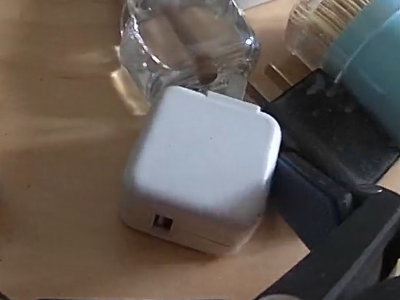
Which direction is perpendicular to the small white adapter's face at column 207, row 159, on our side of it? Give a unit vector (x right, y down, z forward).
(0.08, -0.46, -0.89)

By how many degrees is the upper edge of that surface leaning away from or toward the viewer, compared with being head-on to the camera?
26 deg away.

